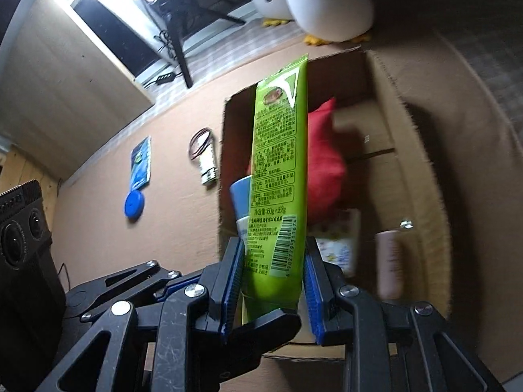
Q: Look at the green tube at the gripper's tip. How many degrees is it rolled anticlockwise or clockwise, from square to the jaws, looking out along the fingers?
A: 2 degrees clockwise
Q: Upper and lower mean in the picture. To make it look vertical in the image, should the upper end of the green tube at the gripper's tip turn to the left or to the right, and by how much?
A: Turn it 2 degrees left
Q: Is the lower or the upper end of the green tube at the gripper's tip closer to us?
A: Lower
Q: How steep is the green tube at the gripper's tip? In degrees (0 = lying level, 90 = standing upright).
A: 5 degrees
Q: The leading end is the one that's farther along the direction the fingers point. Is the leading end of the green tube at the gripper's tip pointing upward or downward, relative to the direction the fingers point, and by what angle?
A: 58 degrees up
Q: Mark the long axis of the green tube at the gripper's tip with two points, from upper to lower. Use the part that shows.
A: (281, 54) and (274, 323)
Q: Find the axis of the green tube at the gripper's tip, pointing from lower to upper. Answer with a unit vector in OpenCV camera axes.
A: (0.05, -0.97, 0.23)
